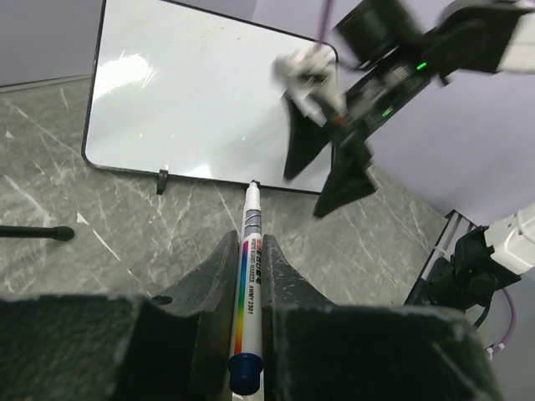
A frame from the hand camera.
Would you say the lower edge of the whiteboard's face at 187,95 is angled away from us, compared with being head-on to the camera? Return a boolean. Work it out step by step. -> Normal (right, down, forward): (0.31, -0.08, -0.95)
Result: false
